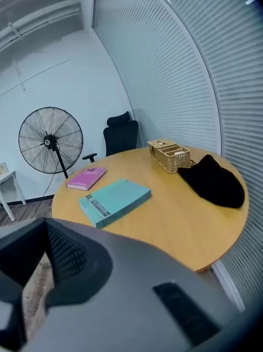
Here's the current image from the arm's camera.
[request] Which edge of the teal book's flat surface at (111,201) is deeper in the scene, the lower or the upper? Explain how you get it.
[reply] Normal (right, down, forward): [-0.13, -0.86, -0.49]
Result: Upper.
